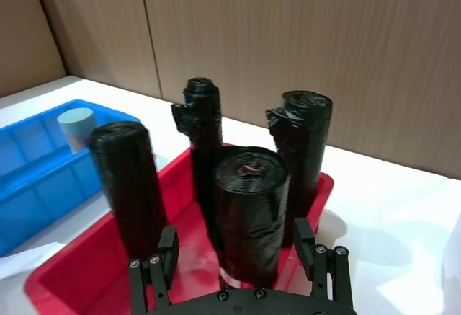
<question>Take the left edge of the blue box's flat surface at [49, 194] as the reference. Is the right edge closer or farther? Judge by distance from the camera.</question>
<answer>Farther</answer>
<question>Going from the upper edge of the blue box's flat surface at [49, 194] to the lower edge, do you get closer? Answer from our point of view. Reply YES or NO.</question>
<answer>NO</answer>
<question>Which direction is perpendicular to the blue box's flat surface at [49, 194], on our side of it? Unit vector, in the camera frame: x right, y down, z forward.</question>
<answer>(0.84, 0.35, -0.41)</answer>
